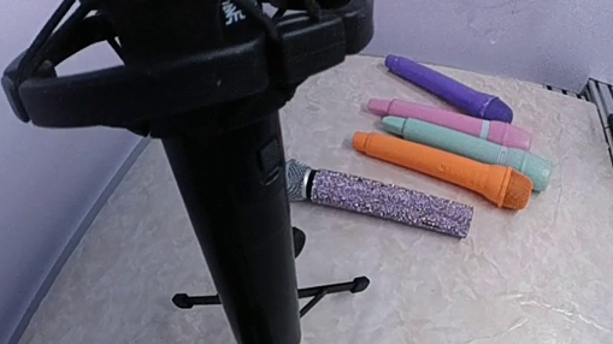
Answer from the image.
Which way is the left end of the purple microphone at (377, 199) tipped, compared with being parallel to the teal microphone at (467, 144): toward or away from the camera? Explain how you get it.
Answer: Ends: left (284, 177); right (469, 226)
Axis, right to left (right, down, forward): x=-0.94, y=-0.20, z=0.26
Other ends: left (382, 122); right (551, 173)
Other axis, right to left: x=-0.82, y=-0.23, z=0.53
Result: Toward.
